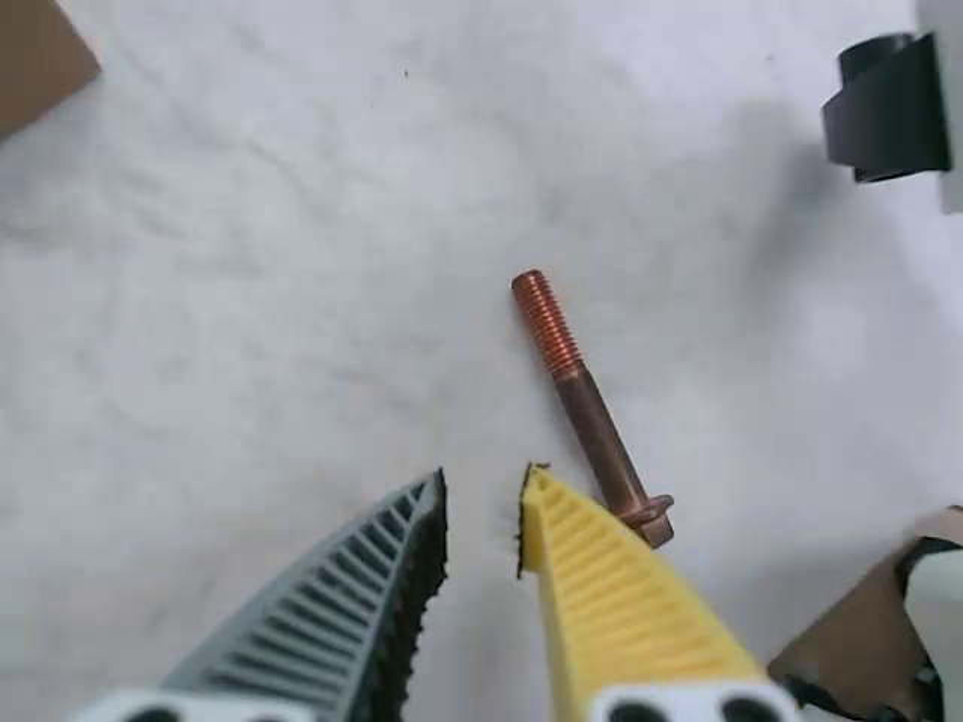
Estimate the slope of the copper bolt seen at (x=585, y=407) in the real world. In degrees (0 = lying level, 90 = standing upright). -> 1 degree.
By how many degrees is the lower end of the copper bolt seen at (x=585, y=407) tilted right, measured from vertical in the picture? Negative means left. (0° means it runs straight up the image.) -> 26
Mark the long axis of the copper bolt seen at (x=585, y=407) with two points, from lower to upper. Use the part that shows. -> (x=653, y=549) and (x=520, y=274)
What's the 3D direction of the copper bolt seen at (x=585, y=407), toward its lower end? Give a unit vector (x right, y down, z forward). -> x=0.43, y=0.90, z=-0.07
